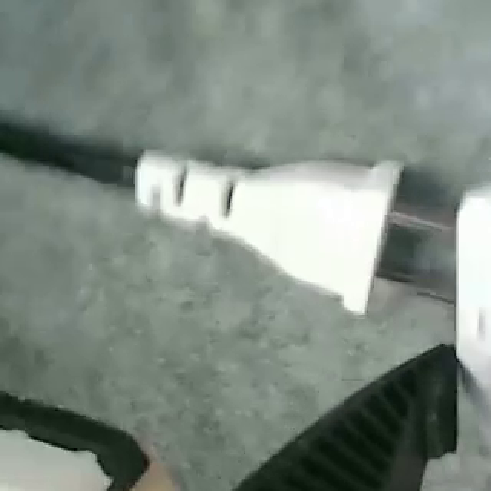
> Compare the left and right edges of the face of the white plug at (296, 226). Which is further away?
left
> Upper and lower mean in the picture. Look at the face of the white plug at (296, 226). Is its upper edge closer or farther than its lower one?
closer
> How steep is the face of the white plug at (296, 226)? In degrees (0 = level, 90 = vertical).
13°
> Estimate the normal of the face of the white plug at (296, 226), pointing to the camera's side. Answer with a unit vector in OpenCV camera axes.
[-0.59, 0.38, -0.71]
